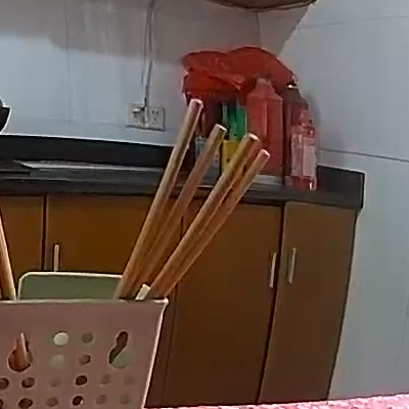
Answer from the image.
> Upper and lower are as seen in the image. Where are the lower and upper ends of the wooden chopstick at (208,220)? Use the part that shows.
(151,299) and (261,140)
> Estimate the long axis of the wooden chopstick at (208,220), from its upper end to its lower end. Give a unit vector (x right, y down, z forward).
(-0.59, 0.80, 0.12)
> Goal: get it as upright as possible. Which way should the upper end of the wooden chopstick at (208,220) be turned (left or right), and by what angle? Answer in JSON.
{"turn": "left", "degrees": 30}
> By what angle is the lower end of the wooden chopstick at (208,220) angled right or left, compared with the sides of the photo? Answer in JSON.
{"direction": "left", "degrees": 35}
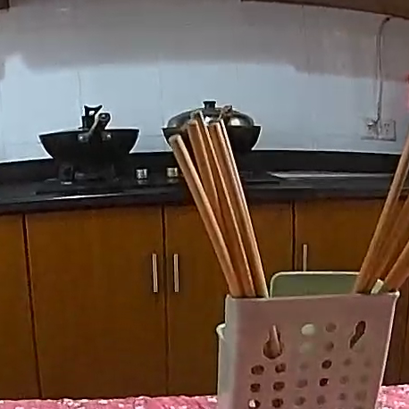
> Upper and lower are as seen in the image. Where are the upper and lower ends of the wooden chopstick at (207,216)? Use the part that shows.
(174,135) and (238,298)
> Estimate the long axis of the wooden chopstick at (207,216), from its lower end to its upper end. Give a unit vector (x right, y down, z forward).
(-0.32, -0.83, -0.45)
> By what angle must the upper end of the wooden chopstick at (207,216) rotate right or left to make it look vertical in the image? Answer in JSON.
{"turn": "right", "degrees": 21}
